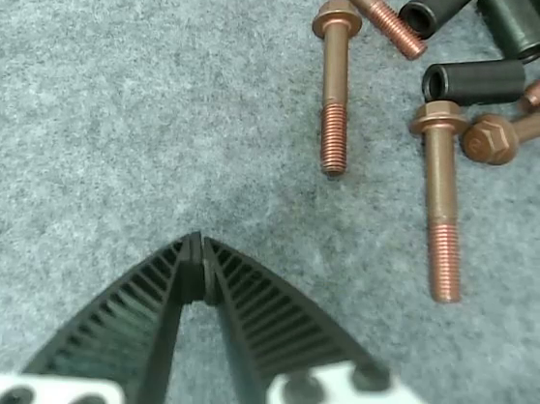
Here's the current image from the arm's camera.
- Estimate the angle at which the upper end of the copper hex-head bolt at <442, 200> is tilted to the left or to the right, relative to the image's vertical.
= to the left by 2°
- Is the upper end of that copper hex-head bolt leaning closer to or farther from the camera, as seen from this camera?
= farther from the camera
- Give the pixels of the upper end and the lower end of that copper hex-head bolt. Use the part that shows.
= <439, 101> and <445, 302>
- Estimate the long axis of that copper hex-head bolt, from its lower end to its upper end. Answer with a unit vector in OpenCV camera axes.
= x=0.08, y=-0.97, z=0.21
